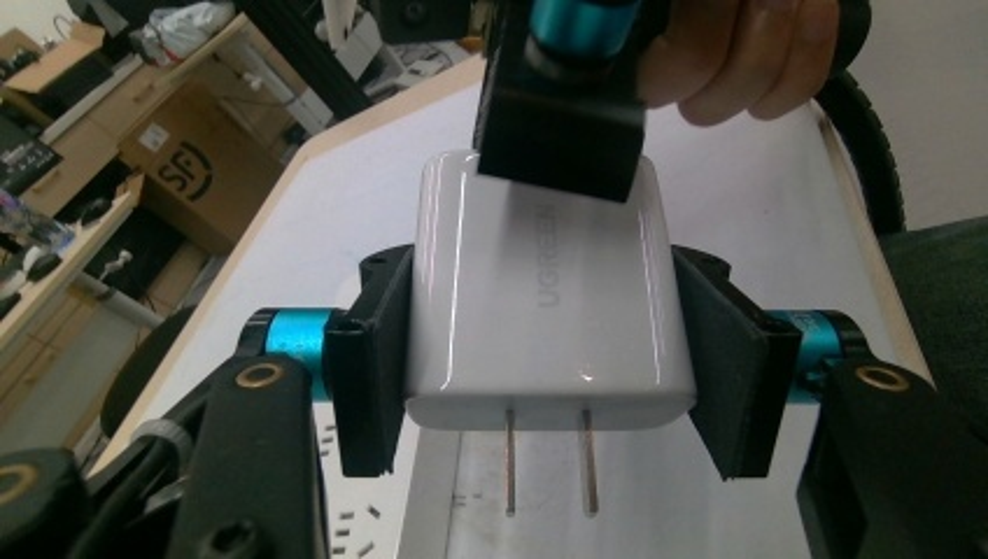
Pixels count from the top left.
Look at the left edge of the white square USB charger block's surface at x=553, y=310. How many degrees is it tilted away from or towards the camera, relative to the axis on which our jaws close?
4 degrees towards
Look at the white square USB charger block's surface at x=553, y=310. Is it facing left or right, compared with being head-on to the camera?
Right
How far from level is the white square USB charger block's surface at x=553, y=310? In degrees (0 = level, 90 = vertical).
37 degrees
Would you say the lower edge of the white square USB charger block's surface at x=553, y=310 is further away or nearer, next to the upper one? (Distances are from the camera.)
Nearer
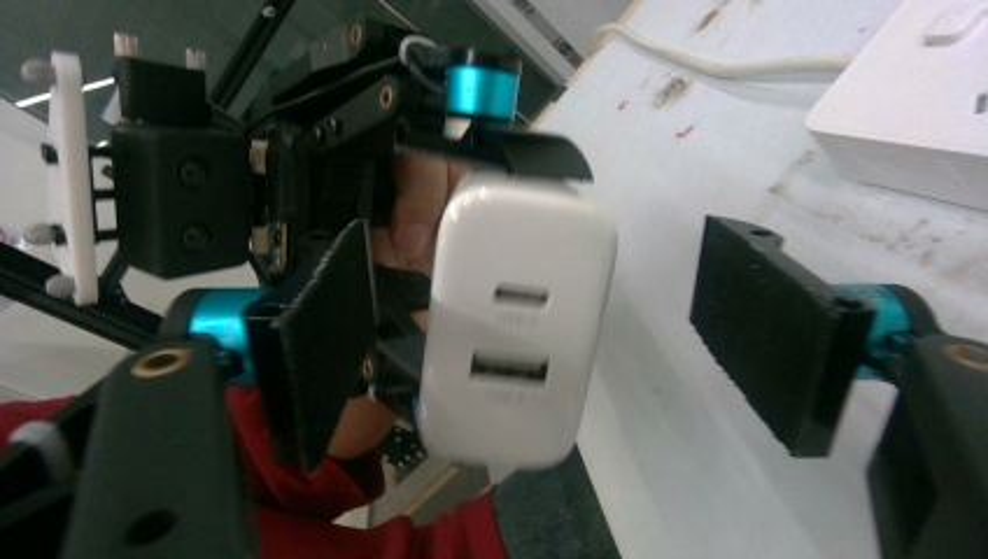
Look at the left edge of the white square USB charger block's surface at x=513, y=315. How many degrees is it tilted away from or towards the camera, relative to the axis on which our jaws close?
1 degree away
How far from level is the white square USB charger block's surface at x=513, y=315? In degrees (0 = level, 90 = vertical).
74 degrees
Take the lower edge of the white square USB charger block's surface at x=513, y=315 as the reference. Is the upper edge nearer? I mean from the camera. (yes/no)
Yes
